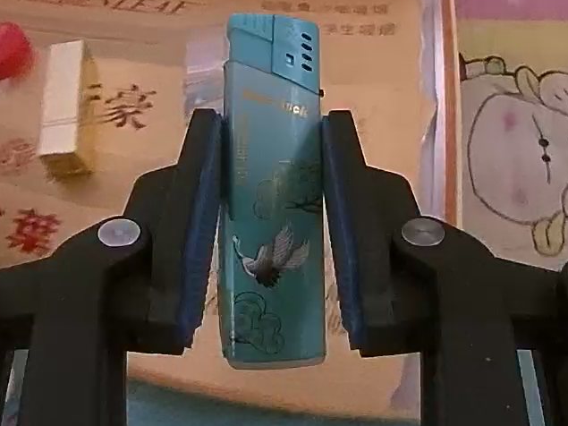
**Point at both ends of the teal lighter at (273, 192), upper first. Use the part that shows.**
(275, 13) and (270, 369)

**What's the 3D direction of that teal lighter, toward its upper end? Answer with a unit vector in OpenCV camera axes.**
[0.01, -1.00, 0.03]

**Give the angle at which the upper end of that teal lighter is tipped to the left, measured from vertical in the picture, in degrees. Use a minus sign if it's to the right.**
-1

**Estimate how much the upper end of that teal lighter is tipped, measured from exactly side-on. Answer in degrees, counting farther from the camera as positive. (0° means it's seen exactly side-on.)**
4

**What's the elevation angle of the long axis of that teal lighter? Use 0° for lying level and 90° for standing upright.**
24 degrees

